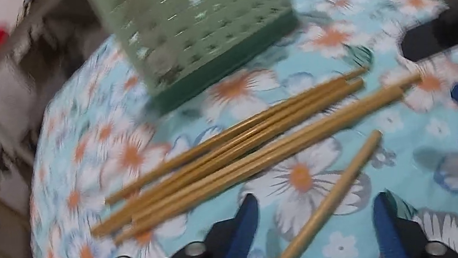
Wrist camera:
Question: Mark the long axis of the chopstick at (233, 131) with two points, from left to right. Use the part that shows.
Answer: (106, 203) and (367, 67)

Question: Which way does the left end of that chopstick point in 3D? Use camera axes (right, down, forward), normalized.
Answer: (-0.89, 0.45, 0.07)

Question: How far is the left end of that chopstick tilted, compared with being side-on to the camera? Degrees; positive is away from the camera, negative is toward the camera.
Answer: 5

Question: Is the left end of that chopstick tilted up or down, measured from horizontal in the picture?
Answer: Down.

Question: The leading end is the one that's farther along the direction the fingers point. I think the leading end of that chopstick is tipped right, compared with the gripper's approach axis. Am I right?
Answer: Yes.

